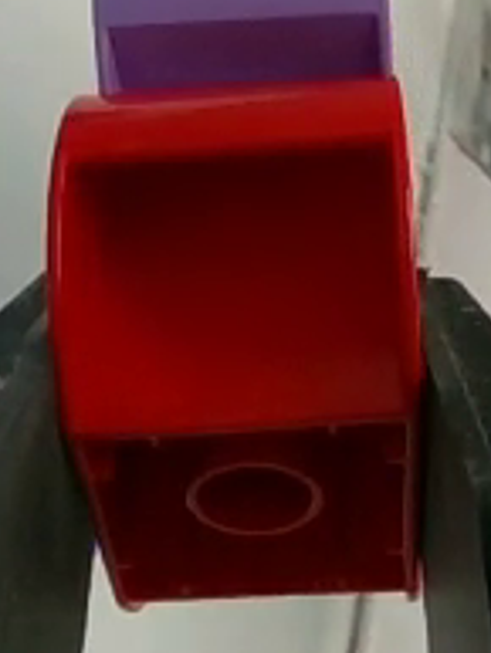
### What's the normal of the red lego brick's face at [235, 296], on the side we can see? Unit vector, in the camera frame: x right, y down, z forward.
[-0.04, -0.08, -1.00]

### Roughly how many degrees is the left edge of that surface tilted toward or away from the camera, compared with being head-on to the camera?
3 degrees away

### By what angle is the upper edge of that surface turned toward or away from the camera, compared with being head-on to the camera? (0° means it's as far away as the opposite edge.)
6 degrees away

